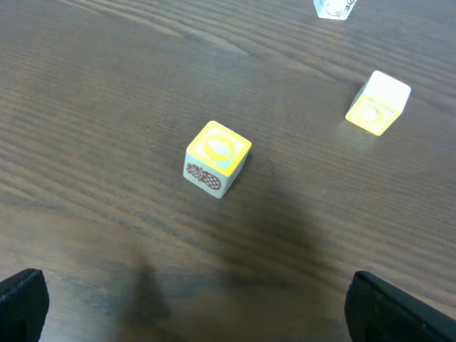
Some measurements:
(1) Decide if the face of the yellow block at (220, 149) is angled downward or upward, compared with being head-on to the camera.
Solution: Up.
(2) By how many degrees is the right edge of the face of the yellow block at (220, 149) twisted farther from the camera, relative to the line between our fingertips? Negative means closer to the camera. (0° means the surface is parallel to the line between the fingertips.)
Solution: 5
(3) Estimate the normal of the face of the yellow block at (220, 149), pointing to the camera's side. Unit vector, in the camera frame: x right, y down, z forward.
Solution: (0.18, -0.48, -0.86)
